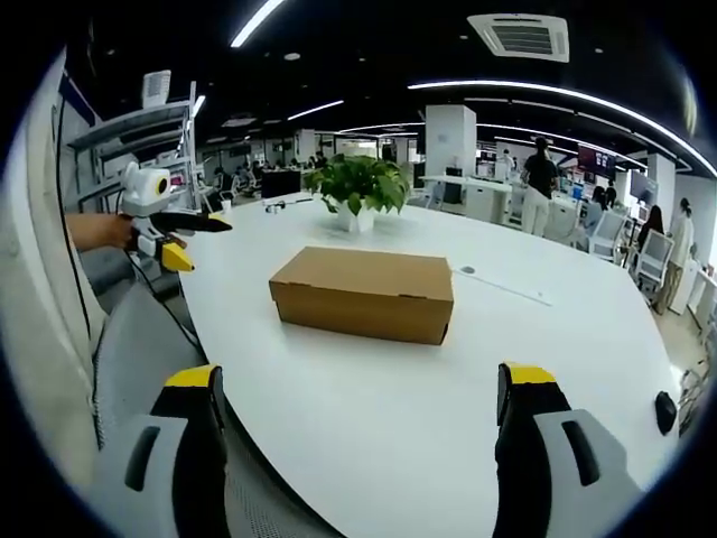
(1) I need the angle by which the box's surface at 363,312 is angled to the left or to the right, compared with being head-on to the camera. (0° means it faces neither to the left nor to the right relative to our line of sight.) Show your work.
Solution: Normal (right, down, forward): [-0.24, 0.48, -0.85]
Result: 17 degrees left
